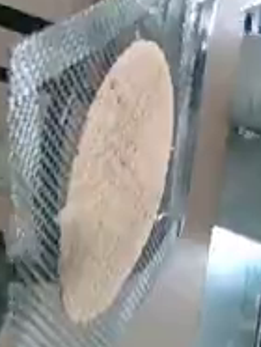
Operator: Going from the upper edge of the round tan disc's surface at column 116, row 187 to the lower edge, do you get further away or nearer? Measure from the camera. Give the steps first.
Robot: Normal (right, down, forward): x=0.92, y=0.20, z=-0.33
Result: further away
